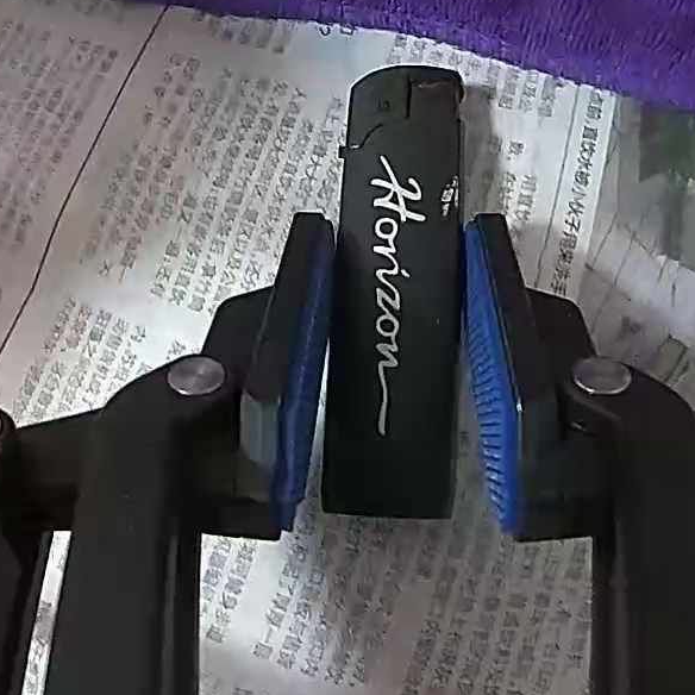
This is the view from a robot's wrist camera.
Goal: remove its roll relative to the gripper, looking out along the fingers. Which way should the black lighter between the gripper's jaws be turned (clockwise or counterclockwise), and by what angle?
Turn it 5° counterclockwise.
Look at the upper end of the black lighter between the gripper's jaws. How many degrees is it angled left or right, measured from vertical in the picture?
4° right.
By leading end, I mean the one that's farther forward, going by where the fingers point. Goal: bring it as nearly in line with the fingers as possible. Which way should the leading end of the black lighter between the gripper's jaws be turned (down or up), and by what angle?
Turn it 46° down.
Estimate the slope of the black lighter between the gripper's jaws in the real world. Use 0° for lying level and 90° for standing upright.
5°.
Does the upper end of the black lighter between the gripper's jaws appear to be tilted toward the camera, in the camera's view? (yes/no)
No.
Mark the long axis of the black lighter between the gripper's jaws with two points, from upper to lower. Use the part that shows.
(416,65) and (383,519)
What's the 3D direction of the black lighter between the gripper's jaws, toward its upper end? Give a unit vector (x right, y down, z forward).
[0.09, -0.99, 0.10]
